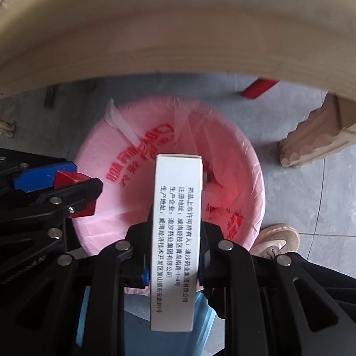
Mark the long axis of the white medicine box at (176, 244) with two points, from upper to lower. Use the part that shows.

(180, 154) and (170, 332)

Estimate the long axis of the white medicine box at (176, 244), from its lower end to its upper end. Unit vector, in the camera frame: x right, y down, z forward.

x=0.05, y=-0.99, z=0.13

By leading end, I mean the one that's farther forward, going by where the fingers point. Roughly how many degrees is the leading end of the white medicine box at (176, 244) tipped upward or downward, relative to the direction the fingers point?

63 deg upward

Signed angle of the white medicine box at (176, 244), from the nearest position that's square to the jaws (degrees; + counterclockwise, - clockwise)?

-3

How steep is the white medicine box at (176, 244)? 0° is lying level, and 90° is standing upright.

3 deg

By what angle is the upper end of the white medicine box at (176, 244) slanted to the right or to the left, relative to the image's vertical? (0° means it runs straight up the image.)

3 deg to the right

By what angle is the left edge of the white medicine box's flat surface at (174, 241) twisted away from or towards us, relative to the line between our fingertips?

2 deg towards us

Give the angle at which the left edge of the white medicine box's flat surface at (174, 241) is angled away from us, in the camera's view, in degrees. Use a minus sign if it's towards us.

-3

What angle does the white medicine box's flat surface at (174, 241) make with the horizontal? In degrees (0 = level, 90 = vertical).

15 deg

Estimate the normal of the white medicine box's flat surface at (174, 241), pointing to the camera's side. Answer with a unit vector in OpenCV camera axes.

x=0.06, y=-0.12, z=-0.99

